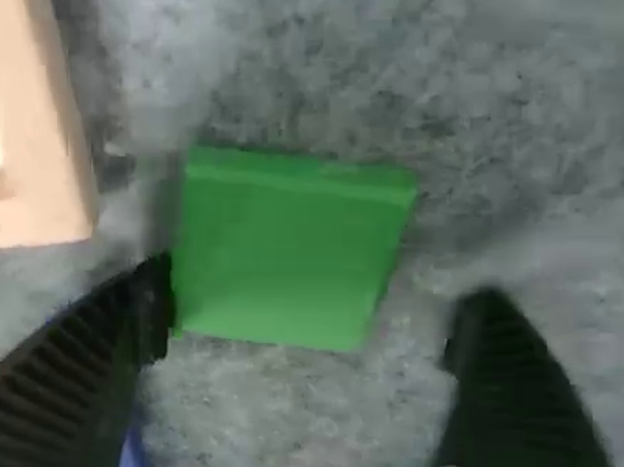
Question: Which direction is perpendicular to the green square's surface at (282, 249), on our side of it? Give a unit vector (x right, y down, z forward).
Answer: (0.01, 0.64, -0.77)

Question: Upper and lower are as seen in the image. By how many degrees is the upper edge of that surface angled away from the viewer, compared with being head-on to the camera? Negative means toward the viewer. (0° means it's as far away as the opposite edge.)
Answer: -41

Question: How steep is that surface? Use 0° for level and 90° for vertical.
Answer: 4 degrees

